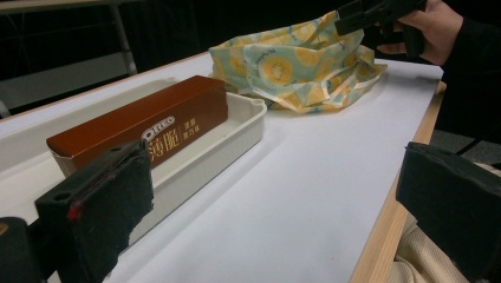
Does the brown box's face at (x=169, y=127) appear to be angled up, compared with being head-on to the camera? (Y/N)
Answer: N
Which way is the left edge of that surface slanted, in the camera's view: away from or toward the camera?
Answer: Toward the camera
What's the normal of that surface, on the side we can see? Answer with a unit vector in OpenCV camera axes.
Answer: x=0.80, y=0.30, z=-0.52
